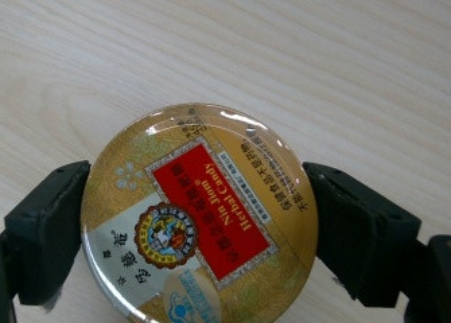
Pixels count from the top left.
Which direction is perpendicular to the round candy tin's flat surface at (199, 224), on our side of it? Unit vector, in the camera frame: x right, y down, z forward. (0.22, -0.19, -0.96)
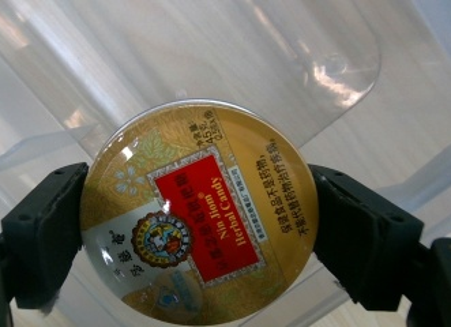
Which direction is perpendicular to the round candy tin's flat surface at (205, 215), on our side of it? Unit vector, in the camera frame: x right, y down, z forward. (0.16, 0.20, -0.96)
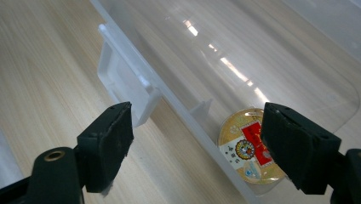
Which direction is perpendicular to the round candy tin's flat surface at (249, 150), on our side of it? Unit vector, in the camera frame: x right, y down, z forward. (-0.08, -0.30, -0.95)
